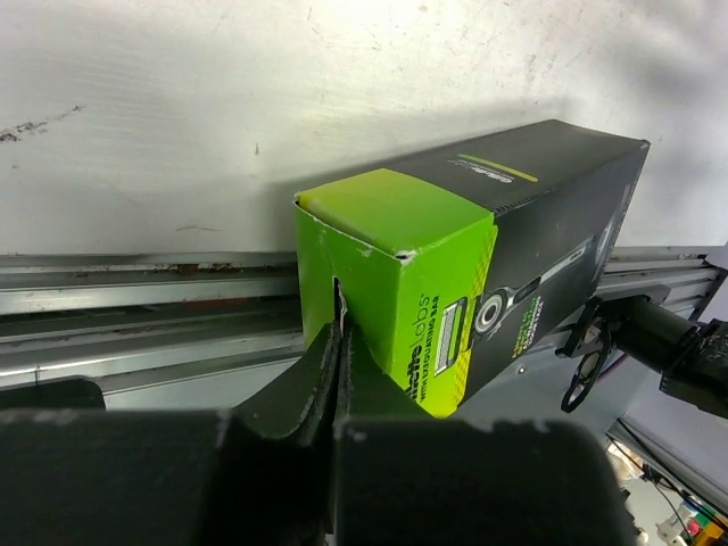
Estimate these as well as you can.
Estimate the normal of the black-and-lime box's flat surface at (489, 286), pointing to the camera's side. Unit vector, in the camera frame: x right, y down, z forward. x=0.67, y=0.42, z=-0.61
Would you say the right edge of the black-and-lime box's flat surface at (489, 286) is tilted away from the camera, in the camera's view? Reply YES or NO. YES
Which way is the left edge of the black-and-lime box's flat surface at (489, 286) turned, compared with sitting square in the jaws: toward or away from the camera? Toward the camera
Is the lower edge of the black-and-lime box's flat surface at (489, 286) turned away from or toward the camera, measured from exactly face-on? Away from the camera
